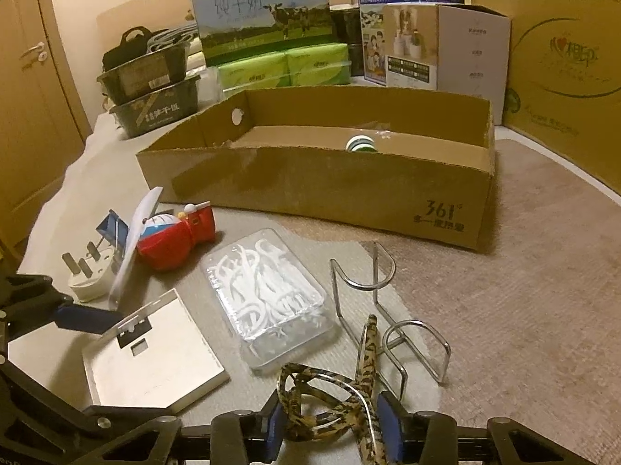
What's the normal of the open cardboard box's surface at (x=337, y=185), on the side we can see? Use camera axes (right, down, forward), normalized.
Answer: [-0.41, 0.60, -0.69]
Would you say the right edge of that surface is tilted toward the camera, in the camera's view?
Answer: Yes.
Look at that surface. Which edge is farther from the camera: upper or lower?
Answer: The lower edge.
